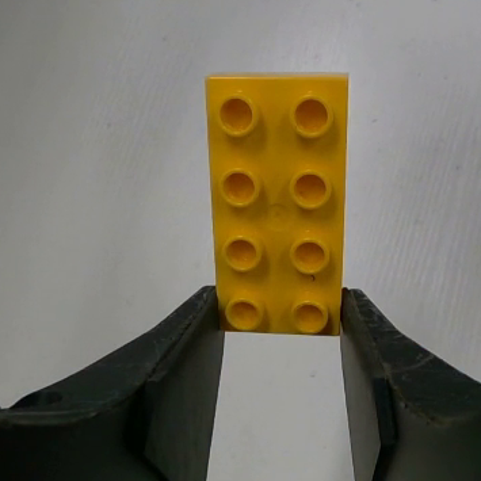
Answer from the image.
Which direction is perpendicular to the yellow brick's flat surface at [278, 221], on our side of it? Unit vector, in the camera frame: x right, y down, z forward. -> x=-0.16, y=0.33, z=-0.93
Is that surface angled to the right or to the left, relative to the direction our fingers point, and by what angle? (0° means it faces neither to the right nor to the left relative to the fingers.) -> 4 degrees to the left
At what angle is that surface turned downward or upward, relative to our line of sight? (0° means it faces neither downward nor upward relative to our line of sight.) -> 18 degrees downward
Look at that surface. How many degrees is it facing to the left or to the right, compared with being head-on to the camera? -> 6 degrees to the left
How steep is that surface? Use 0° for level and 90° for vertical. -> 30 degrees
